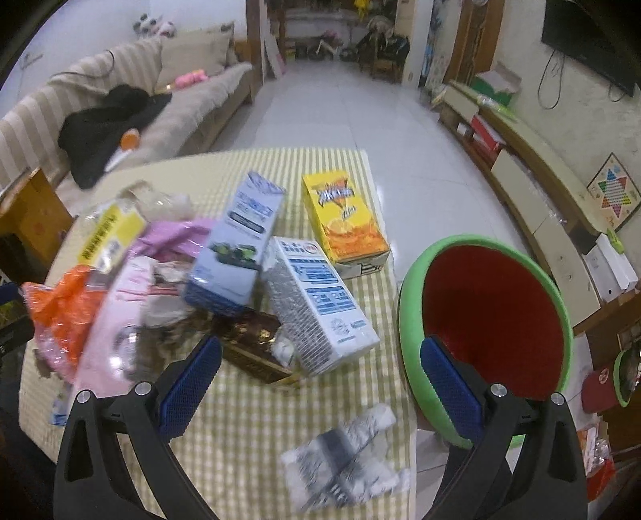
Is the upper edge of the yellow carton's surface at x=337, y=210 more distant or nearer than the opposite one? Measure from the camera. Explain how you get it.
Normal (right, down, forward): [0.04, -0.53, -0.85]
Result: More distant.
